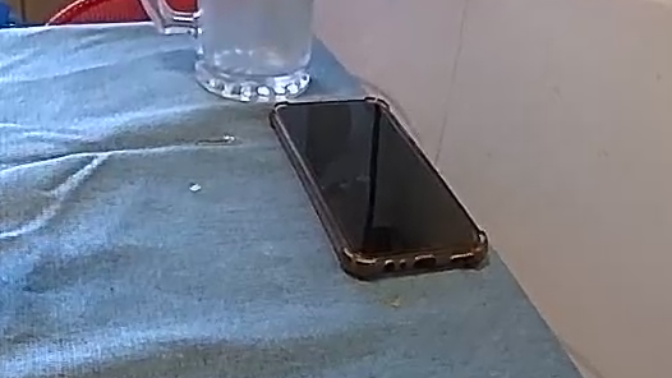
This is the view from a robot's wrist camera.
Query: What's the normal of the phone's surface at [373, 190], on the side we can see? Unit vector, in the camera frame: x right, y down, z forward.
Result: [0.10, -0.83, -0.54]
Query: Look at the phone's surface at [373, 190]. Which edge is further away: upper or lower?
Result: The upper edge
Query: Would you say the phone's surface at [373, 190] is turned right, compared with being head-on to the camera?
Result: Yes
